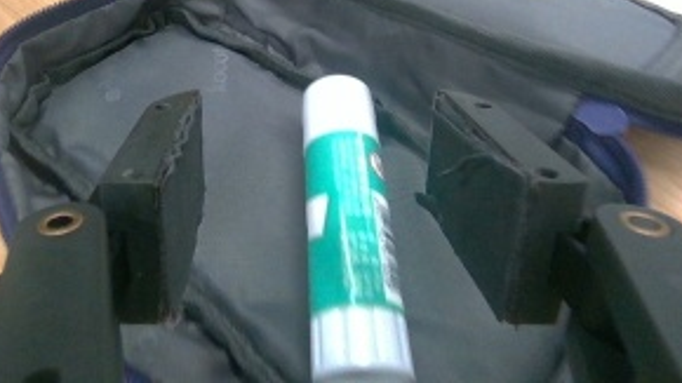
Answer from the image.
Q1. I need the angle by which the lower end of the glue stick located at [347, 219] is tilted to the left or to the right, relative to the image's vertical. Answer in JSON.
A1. {"direction": "right", "degrees": 3}

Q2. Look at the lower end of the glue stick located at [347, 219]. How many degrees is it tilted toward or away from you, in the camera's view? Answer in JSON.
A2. {"direction": "toward", "degrees": 32}

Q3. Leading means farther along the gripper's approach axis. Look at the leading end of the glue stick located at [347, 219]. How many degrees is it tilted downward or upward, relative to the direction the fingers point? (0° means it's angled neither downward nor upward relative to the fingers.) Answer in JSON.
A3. {"direction": "up", "degrees": 30}

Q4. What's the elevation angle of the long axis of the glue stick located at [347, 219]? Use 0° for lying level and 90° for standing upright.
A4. 2°

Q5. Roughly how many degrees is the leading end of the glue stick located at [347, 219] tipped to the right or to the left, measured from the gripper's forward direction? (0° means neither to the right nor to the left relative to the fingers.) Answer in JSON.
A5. {"direction": "right", "degrees": 3}

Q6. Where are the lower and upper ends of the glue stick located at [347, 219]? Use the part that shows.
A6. [355, 382] and [339, 75]

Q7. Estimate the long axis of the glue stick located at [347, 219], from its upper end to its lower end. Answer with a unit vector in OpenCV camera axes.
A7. x=0.03, y=0.84, z=-0.54

